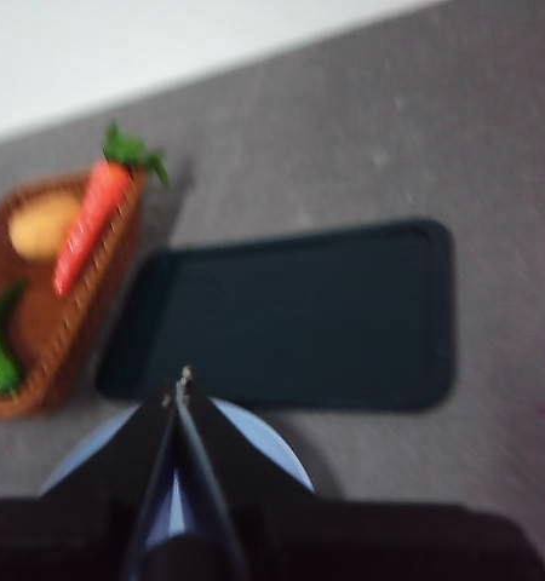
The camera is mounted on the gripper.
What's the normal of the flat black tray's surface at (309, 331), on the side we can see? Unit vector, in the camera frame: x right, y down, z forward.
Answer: x=-0.30, y=-0.61, z=-0.73
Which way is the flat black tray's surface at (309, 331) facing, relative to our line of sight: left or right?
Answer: left
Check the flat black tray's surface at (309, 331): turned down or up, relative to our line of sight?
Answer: up
